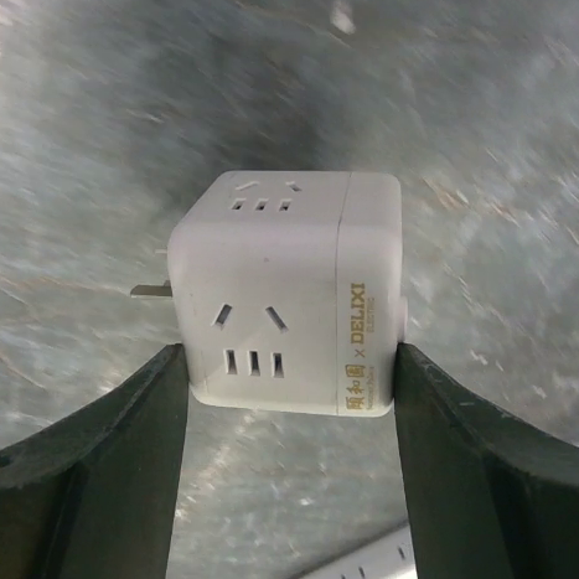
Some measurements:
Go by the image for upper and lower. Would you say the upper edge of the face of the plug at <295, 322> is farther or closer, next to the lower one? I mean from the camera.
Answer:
closer
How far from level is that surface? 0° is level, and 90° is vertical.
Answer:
26°
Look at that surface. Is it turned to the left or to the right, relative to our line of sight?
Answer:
left
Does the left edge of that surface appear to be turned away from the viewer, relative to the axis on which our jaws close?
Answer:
yes
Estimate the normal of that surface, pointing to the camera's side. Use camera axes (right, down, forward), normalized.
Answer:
x=-0.15, y=0.40, z=-0.91
